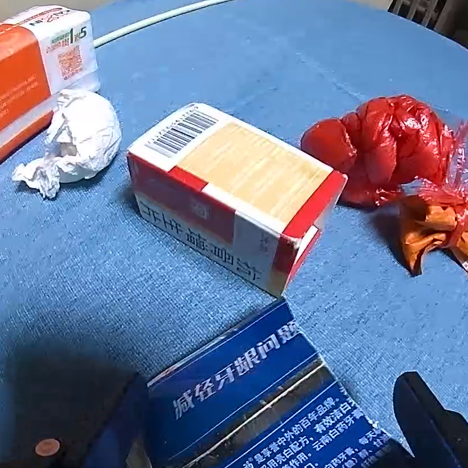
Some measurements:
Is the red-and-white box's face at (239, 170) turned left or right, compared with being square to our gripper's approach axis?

right

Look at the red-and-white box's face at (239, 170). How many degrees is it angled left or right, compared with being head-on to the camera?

right by 6 degrees

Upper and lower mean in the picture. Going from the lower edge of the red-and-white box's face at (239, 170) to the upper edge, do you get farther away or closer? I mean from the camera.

farther away

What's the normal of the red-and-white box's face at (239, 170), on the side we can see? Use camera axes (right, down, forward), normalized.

(0.05, -0.57, -0.82)

